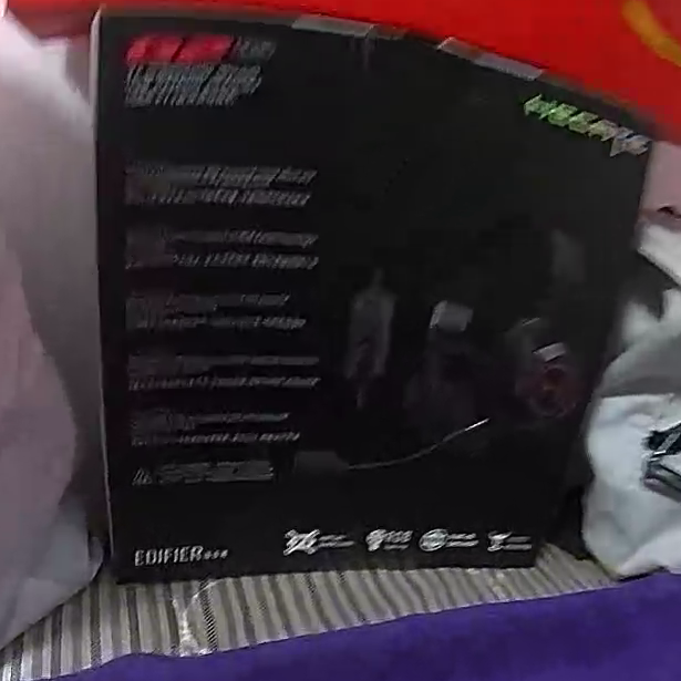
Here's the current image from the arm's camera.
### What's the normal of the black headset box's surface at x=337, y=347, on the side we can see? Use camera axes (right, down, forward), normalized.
(0.29, 0.31, -0.91)

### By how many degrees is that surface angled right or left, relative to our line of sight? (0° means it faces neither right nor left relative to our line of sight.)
18 degrees right.

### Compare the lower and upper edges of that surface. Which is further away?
The lower edge.

